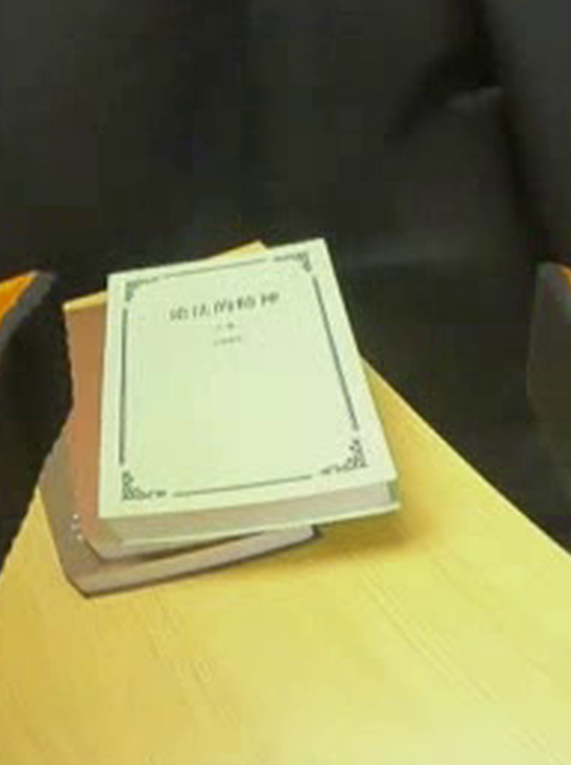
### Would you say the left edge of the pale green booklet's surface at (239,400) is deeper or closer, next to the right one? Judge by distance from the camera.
deeper

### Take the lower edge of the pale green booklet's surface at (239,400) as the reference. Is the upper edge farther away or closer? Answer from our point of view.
farther away

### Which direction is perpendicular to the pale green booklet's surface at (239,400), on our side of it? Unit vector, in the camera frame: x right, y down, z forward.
x=-0.23, y=-0.57, z=-0.79

